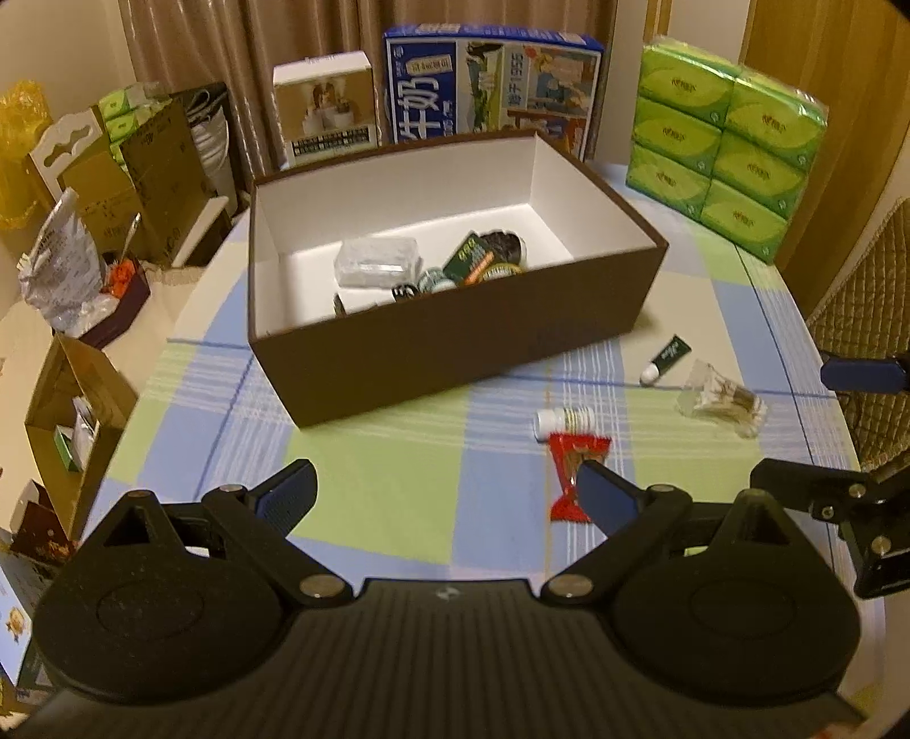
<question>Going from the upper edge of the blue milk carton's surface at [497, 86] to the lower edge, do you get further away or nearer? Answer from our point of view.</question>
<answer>Further away</answer>
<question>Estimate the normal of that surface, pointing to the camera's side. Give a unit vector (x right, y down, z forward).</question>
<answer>x=-0.08, y=0.82, z=-0.56</answer>
